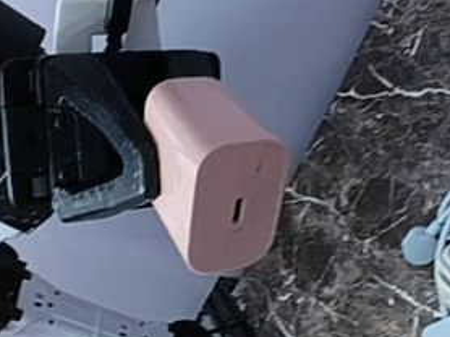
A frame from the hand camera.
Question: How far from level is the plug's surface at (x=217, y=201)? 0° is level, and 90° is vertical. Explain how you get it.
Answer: Normal (right, down, forward): [0.38, 0.51, -0.77]
Up: [-0.85, -0.36, -0.39]
Result: 78°.

